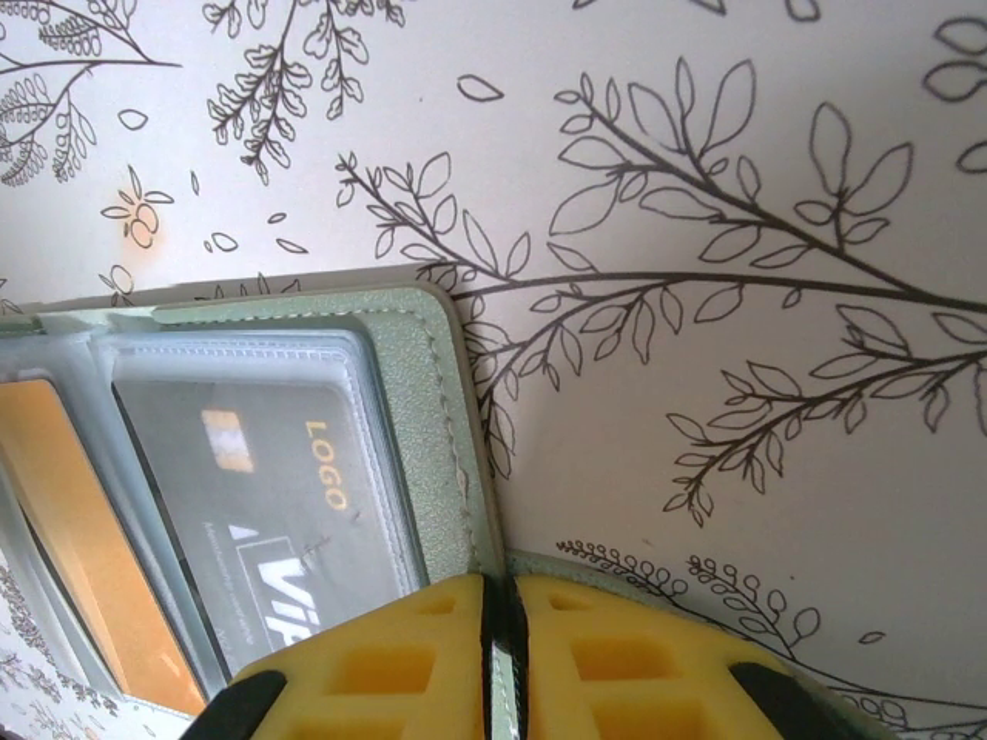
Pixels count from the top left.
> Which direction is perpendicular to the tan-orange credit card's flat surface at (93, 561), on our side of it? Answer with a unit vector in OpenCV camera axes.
[-0.40, 0.37, -0.84]
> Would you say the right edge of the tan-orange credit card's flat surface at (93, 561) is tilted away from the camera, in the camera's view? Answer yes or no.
No.
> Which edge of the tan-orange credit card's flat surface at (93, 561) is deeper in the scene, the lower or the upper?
The lower edge.
